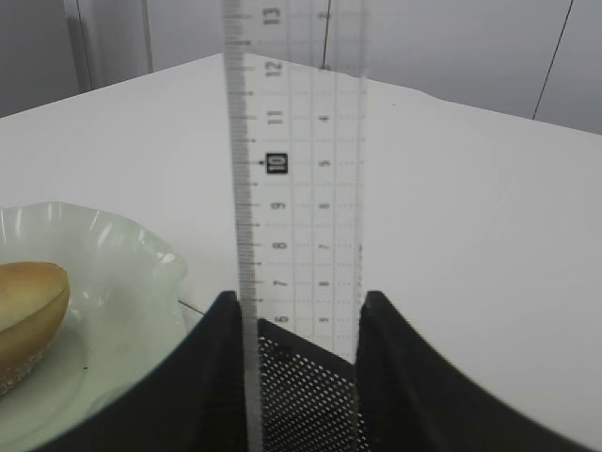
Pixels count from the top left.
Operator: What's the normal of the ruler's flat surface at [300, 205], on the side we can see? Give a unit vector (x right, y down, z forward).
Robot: [-0.03, 0.30, -0.95]
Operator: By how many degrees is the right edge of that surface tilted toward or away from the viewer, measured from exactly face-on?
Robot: 2° toward the viewer
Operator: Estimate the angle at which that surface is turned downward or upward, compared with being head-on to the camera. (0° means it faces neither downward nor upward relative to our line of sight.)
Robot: 15° downward
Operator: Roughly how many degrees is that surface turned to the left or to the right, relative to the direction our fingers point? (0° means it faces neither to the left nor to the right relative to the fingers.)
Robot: 3° to the left
